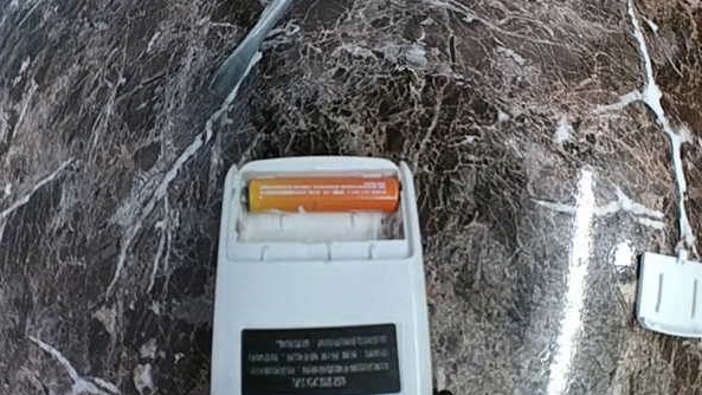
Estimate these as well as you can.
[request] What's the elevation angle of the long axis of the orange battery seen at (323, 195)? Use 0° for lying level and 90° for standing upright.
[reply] 7 degrees.
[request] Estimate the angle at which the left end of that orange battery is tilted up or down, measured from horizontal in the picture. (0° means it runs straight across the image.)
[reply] 0 degrees.
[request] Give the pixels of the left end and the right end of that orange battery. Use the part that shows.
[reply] (247, 196) and (399, 195)
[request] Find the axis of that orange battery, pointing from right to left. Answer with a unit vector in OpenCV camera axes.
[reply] x=-1.00, y=0.01, z=-0.03
